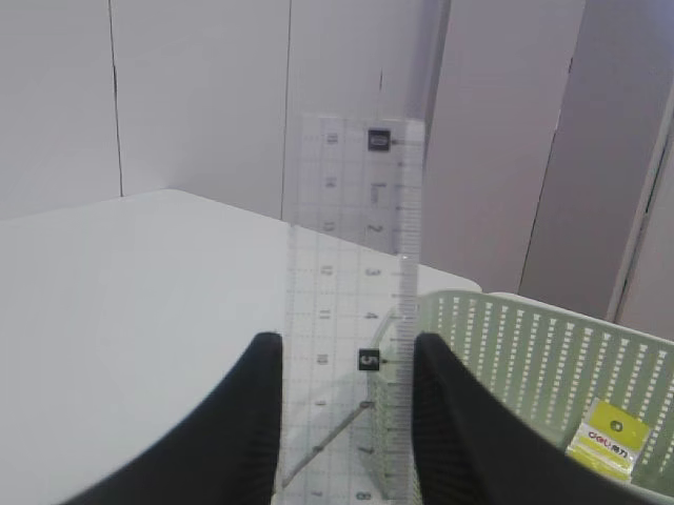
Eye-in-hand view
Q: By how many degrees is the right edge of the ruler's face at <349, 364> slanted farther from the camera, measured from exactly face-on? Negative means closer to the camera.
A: -1
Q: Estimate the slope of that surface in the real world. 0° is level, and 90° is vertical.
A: 69 deg
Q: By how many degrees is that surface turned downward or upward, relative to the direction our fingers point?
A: 23 deg up
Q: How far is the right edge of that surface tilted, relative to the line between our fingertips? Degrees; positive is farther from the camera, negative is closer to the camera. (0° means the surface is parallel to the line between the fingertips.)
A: -2
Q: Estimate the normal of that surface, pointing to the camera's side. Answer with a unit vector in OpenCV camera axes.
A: (-0.04, 0.01, -1.00)
